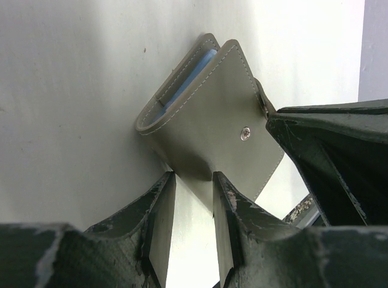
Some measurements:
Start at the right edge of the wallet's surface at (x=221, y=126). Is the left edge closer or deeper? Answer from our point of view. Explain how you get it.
Normal (right, down, forward): x=0.61, y=0.24, z=-0.76
Result: closer

